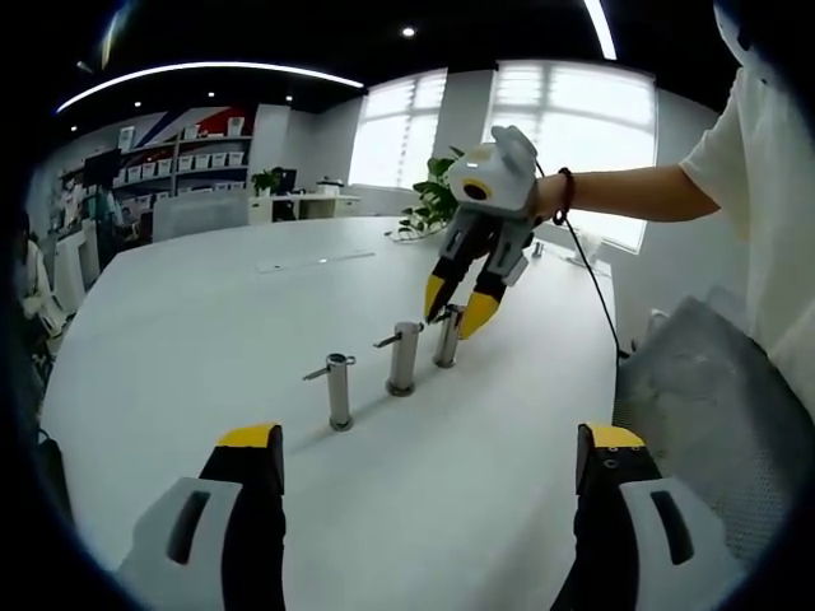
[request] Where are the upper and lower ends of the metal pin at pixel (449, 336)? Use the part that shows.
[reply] (455, 305) and (442, 367)
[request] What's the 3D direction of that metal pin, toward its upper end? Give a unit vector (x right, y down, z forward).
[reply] x=0.13, y=-0.92, z=-0.37
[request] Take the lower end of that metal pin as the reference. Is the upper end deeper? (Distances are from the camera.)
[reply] No.
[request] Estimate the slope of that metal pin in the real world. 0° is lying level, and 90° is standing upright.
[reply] 87°.
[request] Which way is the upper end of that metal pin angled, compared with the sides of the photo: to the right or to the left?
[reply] Right.
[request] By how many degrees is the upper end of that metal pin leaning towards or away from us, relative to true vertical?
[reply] Away by 2°.
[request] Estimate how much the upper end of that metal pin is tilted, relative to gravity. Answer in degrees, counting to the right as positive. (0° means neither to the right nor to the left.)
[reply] -1
